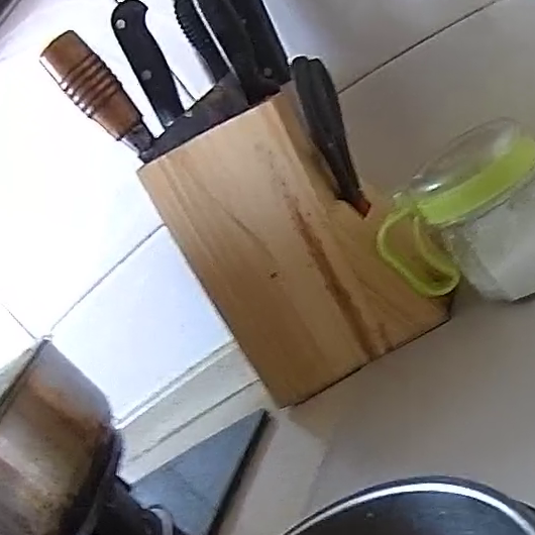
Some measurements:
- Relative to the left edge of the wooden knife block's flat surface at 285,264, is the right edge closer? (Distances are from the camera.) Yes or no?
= Yes
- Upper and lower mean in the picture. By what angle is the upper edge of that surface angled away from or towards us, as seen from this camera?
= 30 degrees towards us
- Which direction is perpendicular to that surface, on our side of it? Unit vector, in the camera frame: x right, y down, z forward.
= [-0.30, 0.48, -0.82]
